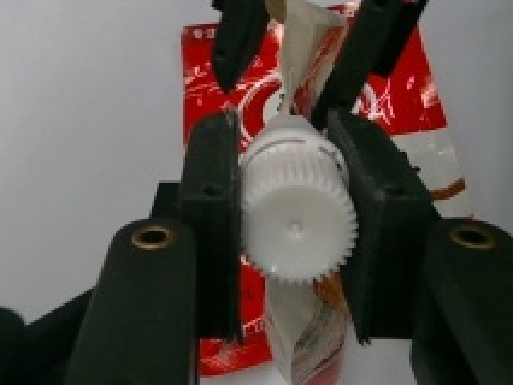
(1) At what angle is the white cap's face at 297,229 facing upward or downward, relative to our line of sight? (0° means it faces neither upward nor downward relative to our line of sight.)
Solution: 22° down
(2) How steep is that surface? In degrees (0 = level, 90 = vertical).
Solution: 42°
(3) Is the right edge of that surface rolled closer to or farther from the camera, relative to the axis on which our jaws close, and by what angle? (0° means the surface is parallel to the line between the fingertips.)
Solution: 5° closer
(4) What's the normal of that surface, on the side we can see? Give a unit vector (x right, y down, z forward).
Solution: (-0.04, 0.32, -0.95)
